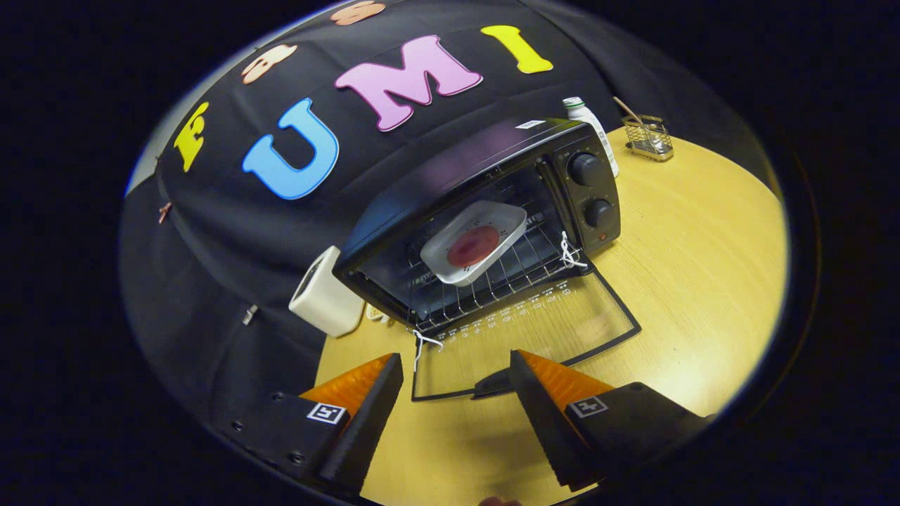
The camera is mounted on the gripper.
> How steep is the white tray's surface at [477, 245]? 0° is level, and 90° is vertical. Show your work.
Normal (right, down, forward): (-0.57, -0.64, -0.52)
Up: (-0.55, -0.63, -0.55)
Result: 2°.
